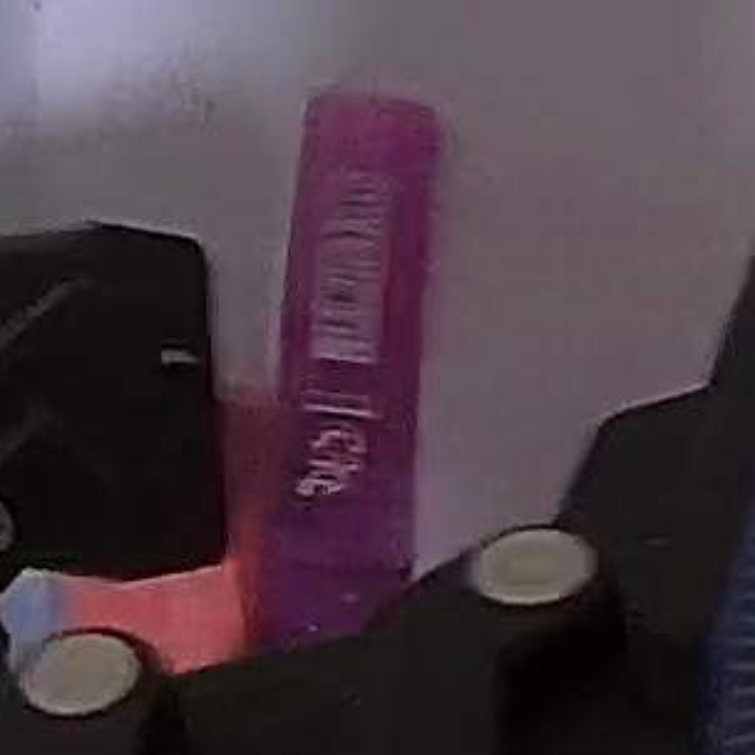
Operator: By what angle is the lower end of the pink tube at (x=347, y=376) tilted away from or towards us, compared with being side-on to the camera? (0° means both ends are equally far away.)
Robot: towards us by 8 degrees
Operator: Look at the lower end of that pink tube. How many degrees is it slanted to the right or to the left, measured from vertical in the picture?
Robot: to the left by 5 degrees
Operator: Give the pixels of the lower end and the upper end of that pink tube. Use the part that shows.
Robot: (x=332, y=658) and (x=377, y=93)
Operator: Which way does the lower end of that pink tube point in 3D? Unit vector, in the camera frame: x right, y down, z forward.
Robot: x=-0.10, y=0.99, z=-0.13
